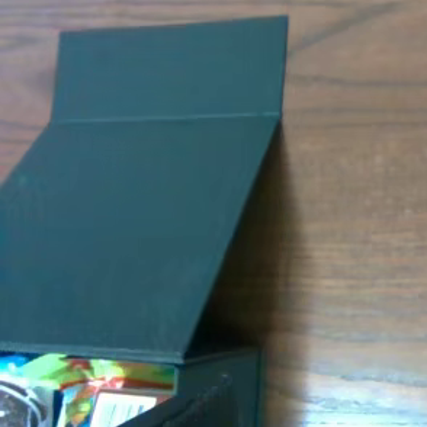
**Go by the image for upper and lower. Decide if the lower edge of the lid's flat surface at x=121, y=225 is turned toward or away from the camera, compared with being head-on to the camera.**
toward

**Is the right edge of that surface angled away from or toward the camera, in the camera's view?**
toward

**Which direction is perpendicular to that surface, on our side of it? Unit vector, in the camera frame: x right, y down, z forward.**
[-0.51, -0.55, -0.66]

